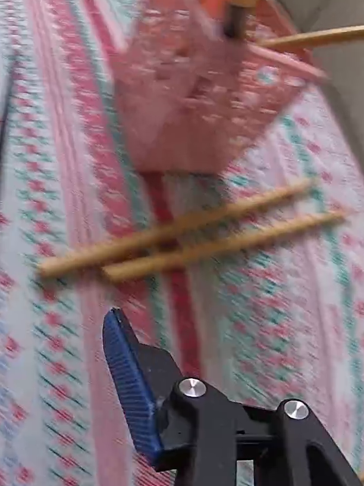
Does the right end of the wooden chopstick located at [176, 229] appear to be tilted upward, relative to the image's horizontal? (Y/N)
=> Y
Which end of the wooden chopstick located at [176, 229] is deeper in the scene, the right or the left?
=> right
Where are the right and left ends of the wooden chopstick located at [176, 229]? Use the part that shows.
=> [312, 182] and [37, 271]
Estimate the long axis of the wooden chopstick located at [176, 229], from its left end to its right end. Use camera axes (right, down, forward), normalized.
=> x=0.75, y=-0.26, z=0.60
